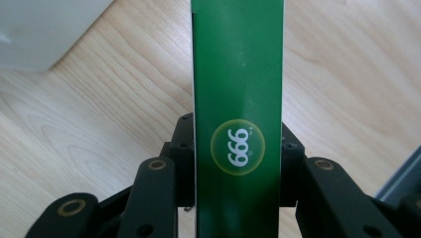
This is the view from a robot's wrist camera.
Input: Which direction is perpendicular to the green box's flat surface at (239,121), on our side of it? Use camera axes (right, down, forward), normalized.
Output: (-0.01, 0.10, -0.99)
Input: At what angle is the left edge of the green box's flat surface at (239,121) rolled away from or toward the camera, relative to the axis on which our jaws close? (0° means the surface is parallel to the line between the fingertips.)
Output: 1° away
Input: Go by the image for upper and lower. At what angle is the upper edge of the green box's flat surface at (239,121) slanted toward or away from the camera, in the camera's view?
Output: 7° toward
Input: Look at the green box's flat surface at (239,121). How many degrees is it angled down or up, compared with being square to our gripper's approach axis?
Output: 12° up
